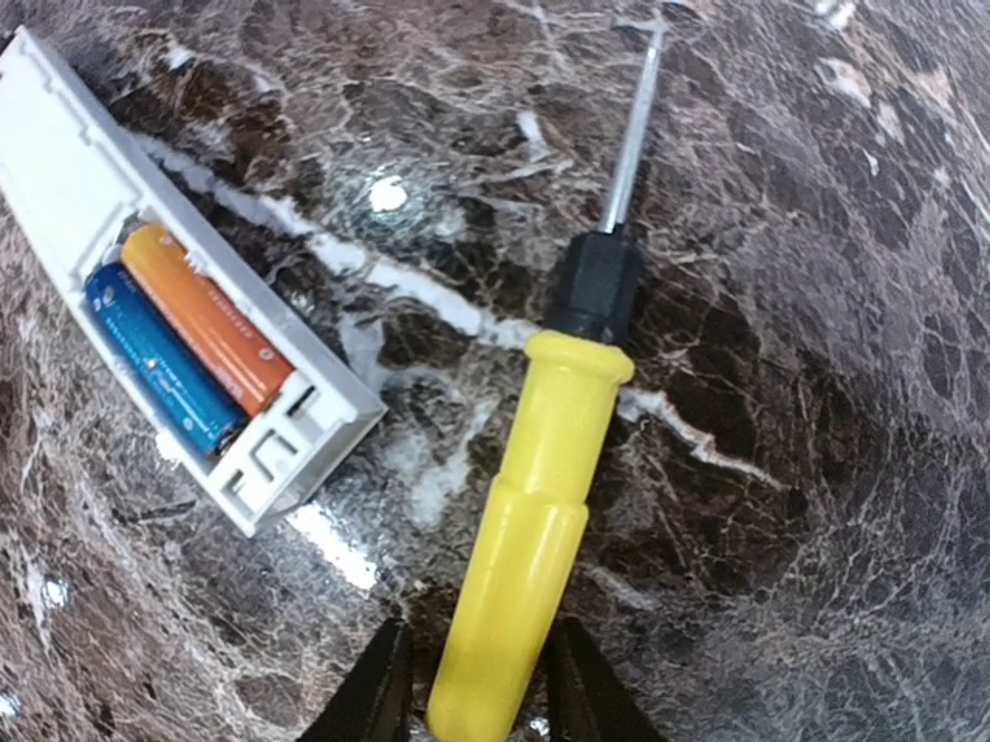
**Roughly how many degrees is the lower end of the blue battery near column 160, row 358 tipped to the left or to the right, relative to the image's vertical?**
38° to the right

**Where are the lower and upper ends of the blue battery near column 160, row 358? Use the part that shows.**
column 229, row 442 and column 96, row 270

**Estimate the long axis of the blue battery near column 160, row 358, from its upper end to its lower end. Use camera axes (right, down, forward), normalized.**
[0.72, 0.69, -0.02]

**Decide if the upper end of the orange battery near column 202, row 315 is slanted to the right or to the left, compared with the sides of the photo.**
to the left

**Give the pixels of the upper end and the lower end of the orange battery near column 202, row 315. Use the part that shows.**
column 134, row 230 and column 274, row 397

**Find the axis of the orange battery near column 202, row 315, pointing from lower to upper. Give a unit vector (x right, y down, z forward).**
[-0.72, -0.69, 0.03]

